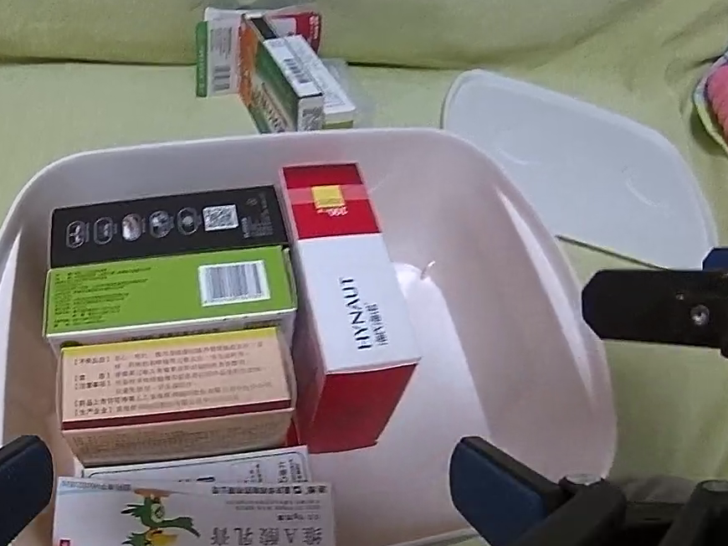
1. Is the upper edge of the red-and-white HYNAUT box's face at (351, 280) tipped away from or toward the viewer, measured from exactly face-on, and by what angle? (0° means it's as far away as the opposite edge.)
37 deg away from the viewer
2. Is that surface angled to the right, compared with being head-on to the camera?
yep
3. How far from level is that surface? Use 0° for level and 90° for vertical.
2 deg
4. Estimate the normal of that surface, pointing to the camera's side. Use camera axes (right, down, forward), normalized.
(0.18, -0.60, -0.78)
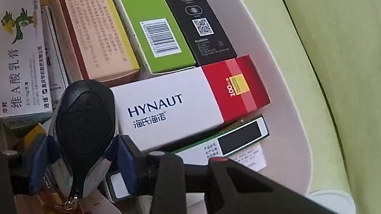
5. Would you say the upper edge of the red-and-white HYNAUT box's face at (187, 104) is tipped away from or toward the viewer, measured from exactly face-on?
away from the viewer
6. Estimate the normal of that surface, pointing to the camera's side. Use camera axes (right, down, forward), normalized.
(0.46, -0.31, -0.84)
